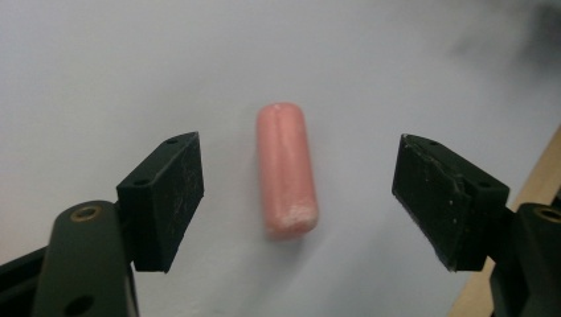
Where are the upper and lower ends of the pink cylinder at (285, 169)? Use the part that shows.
(278, 102) and (293, 237)
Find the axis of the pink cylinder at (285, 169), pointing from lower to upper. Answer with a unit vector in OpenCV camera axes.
[-0.10, -0.92, 0.37]
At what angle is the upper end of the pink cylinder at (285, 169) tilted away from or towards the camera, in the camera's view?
21 degrees away from the camera.
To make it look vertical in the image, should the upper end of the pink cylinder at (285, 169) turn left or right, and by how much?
Turn it 6 degrees right.
